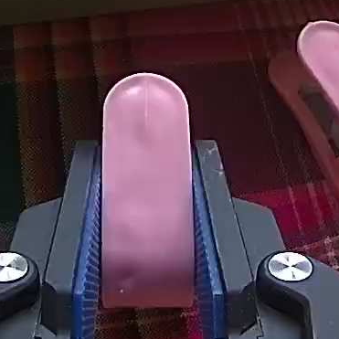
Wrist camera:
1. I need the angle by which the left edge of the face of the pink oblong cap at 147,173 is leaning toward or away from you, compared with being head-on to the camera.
6 degrees toward me
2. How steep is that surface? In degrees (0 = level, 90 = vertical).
1 degree
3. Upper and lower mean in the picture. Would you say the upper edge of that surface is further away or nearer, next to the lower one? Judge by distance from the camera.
Further away
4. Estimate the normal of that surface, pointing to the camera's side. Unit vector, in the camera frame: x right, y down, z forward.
(0.14, -0.36, -0.92)
